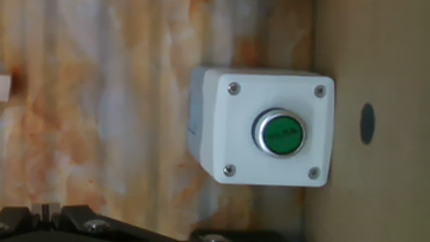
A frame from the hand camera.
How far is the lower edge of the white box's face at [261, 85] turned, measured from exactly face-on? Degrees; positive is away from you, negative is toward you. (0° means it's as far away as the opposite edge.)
6
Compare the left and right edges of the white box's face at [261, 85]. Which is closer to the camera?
left
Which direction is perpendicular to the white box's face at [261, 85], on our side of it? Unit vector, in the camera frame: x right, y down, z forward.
[0.24, 0.16, -0.96]
